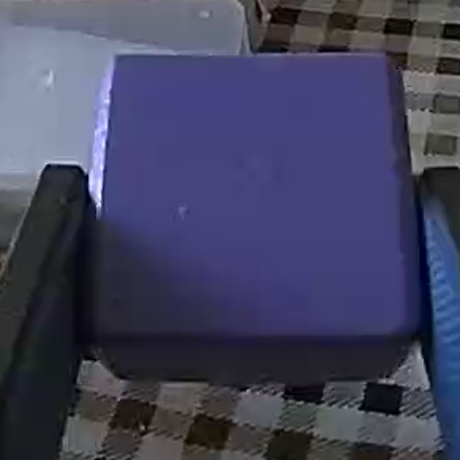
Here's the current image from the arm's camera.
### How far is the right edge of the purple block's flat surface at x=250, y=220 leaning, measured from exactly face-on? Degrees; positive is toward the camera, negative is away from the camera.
2

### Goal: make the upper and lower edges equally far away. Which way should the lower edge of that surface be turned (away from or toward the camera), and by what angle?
Turn it 21° away from the camera.

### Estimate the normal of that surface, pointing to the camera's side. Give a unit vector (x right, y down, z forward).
x=-0.05, y=-0.35, z=-0.94

